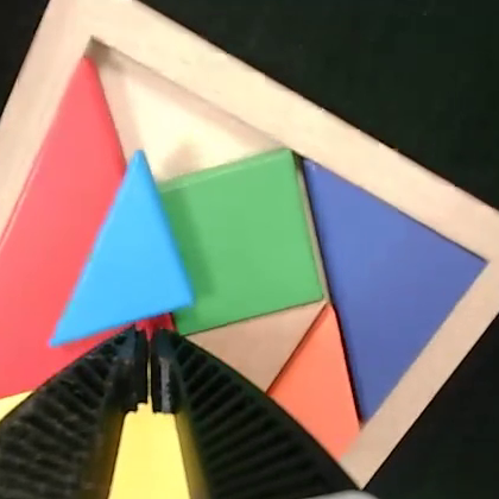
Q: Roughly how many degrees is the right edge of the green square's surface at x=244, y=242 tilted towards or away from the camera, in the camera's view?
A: 5° away from the camera
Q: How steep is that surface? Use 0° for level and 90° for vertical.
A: 2°
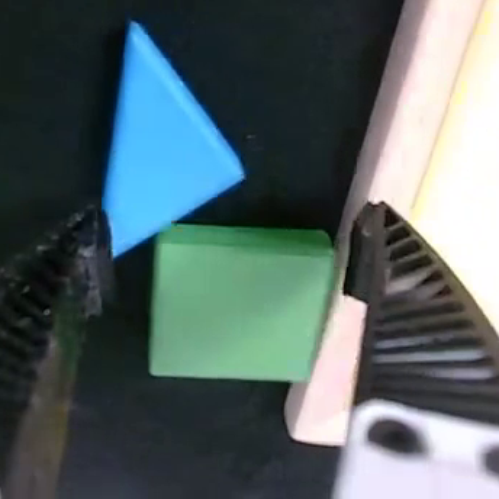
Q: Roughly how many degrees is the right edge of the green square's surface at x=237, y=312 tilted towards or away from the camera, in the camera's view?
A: 10° away from the camera
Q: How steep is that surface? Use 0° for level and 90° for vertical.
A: 1°
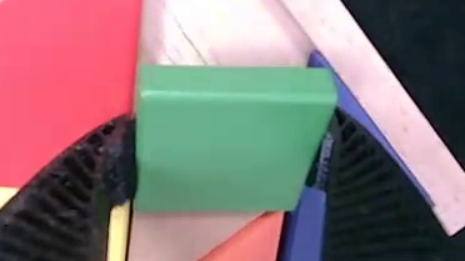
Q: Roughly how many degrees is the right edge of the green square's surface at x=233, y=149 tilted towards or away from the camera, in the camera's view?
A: 9° away from the camera
